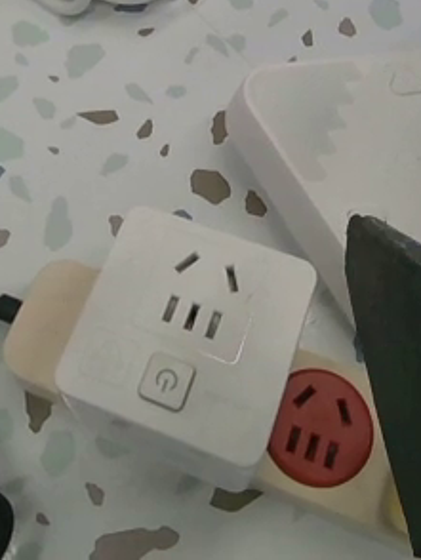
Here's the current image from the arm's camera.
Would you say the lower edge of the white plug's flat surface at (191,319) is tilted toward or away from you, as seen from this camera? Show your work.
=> Normal (right, down, forward): (0.01, -0.32, -0.95)
Result: Toward.
